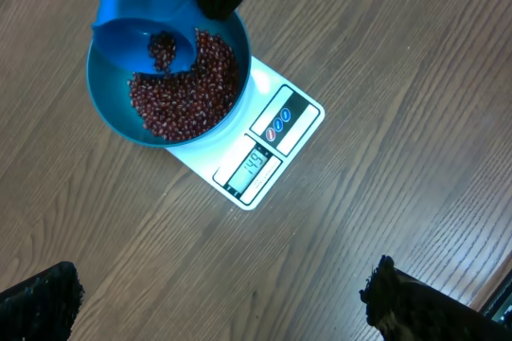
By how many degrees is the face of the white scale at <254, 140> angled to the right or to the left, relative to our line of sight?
1° left
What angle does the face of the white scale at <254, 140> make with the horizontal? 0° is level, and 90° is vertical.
4°
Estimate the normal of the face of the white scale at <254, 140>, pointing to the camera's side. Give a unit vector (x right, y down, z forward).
[-0.01, -0.02, -1.00]
